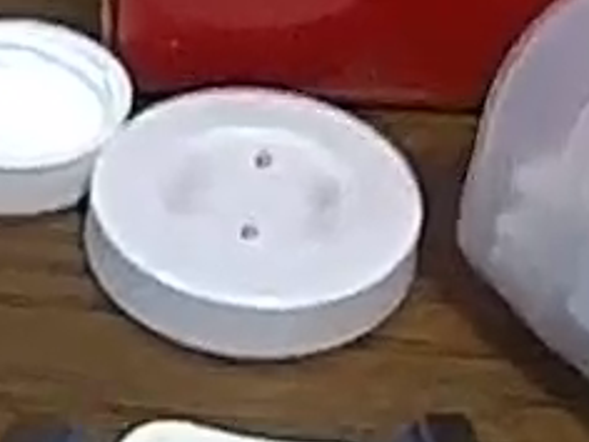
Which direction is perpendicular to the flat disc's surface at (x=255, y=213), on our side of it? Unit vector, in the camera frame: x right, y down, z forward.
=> (0.08, -0.74, -0.67)
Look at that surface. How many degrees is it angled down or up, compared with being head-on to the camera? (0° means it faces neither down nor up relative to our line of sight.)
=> up by 48°
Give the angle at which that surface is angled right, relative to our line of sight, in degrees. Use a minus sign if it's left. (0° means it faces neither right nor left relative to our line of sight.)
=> 6
